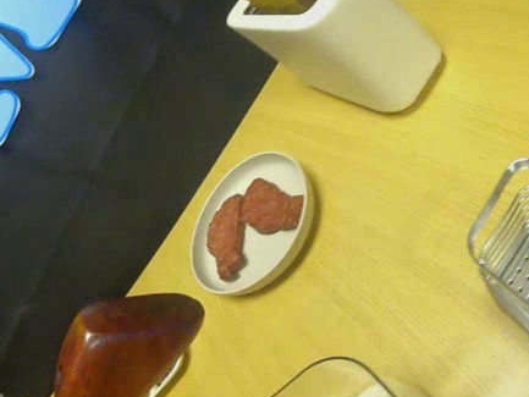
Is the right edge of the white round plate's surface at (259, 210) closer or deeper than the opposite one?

closer

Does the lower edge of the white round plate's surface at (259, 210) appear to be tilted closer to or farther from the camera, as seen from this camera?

closer

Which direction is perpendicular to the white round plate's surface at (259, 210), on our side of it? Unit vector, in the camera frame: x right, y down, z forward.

(-0.69, -0.40, -0.60)

